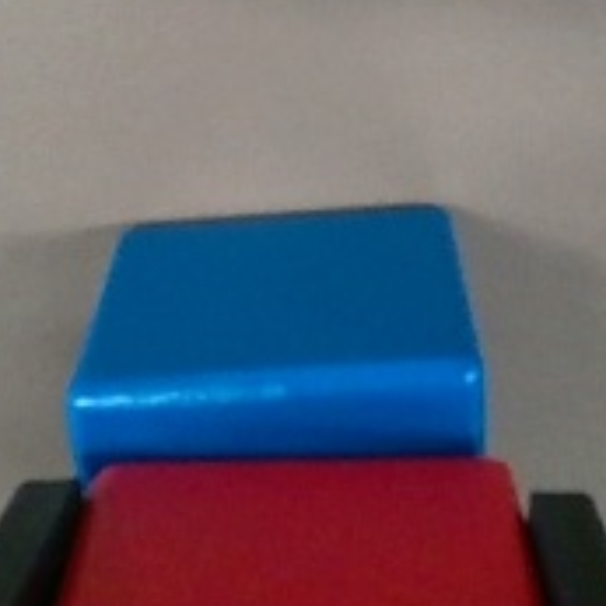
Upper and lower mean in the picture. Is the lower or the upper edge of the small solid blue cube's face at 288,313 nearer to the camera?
the lower edge
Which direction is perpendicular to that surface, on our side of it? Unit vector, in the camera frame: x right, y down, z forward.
(-0.06, -0.88, -0.47)
